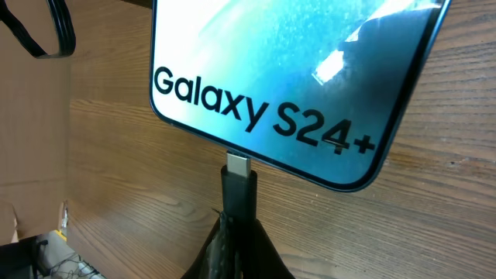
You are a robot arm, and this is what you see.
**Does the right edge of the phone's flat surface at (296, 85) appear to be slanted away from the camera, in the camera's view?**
No.

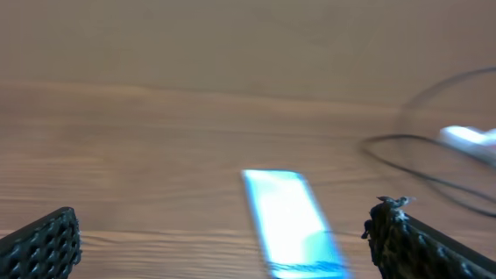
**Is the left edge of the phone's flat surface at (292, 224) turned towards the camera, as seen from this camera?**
Yes.

